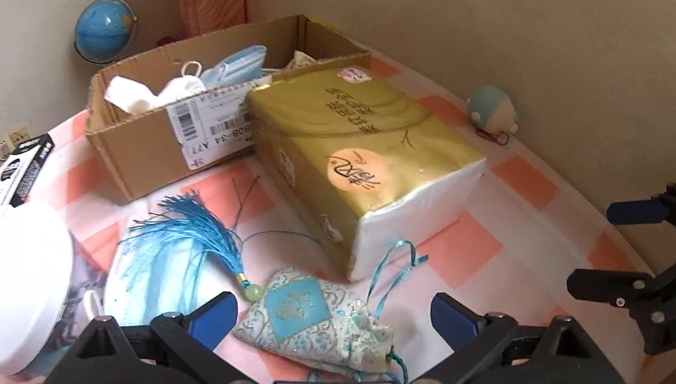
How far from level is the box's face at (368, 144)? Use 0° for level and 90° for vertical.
1 deg
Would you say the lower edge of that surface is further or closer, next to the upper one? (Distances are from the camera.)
closer
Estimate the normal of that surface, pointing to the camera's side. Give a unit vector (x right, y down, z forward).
(0.06, -0.67, -0.74)
